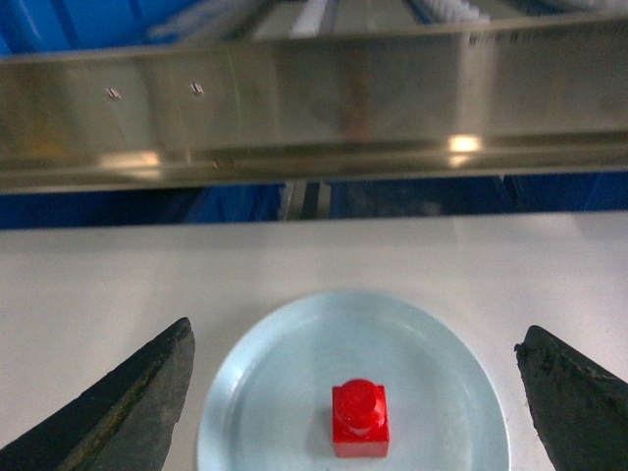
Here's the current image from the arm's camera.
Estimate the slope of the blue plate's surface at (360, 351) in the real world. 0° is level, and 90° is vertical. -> 4°
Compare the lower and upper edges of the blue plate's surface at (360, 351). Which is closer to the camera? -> Lower
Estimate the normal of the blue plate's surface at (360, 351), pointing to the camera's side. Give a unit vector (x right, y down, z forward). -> x=-0.10, y=-0.66, z=-0.75
